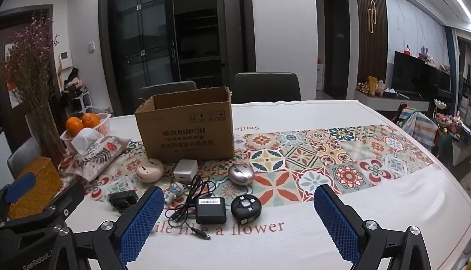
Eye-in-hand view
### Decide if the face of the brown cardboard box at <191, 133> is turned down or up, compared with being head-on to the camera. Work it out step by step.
Normal (right, down, forward): x=0.07, y=0.49, z=-0.87
Result: Down.

